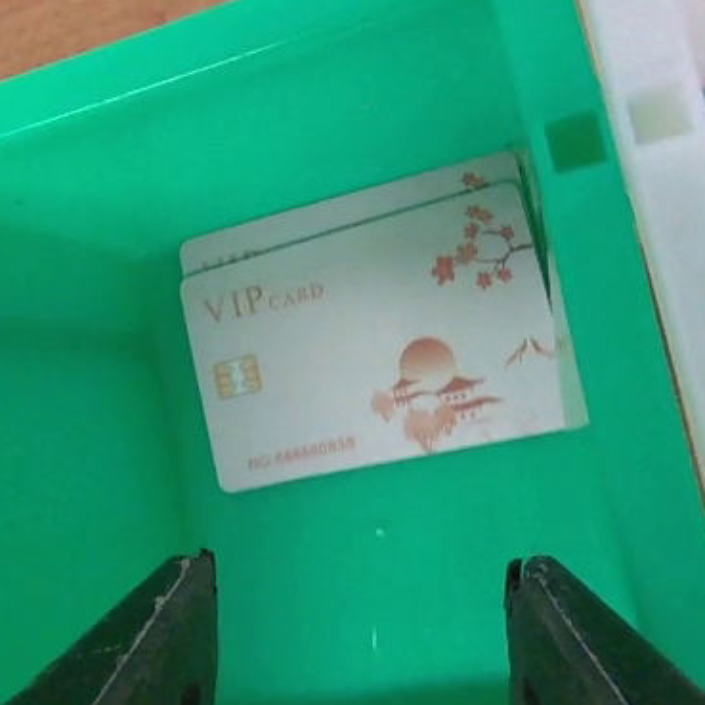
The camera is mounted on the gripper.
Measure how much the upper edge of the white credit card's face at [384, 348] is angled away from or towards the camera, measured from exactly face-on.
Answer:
away by 2 degrees
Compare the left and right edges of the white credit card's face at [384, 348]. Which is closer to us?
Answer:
right
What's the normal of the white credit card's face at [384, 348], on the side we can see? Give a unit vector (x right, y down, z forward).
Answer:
(-0.27, -0.04, -0.96)
